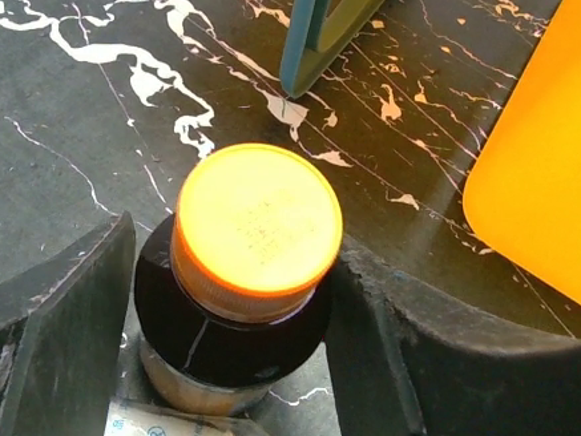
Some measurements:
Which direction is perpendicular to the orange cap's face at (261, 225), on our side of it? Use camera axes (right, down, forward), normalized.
x=0.21, y=-0.41, z=-0.89
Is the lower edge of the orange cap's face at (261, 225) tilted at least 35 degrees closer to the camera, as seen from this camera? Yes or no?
No
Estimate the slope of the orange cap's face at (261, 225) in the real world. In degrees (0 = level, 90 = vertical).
3 degrees
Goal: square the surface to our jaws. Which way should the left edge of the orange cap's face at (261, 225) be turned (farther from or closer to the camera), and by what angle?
Turn it farther from the camera by 6 degrees
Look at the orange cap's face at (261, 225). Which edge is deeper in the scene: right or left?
Right
